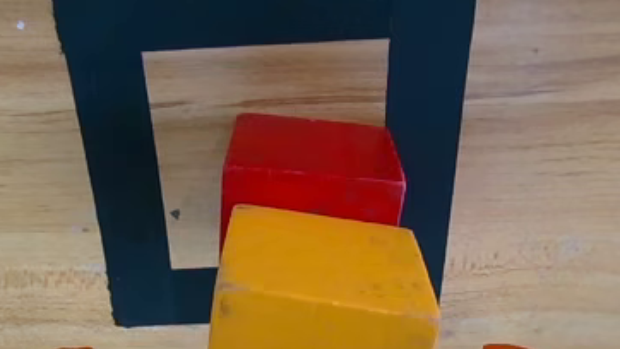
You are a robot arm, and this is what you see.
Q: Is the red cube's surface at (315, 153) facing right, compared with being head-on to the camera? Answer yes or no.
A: yes
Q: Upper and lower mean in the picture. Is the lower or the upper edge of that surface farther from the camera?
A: the upper edge
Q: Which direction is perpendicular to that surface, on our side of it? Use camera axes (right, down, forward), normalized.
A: [0.11, -0.92, -0.37]
